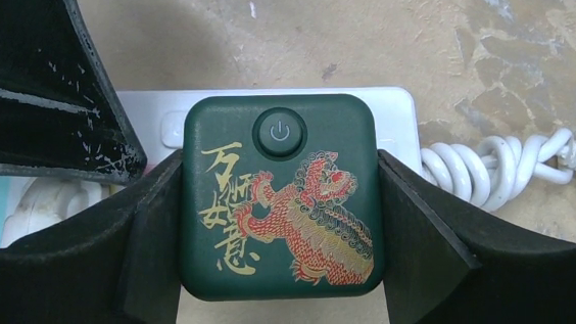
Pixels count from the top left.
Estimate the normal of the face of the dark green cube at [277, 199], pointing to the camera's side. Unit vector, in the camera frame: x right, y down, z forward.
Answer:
[0.02, -0.18, -0.98]
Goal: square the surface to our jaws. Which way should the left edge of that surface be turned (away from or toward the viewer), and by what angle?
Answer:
turn it 1° away from the viewer
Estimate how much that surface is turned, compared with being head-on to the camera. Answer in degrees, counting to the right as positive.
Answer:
0
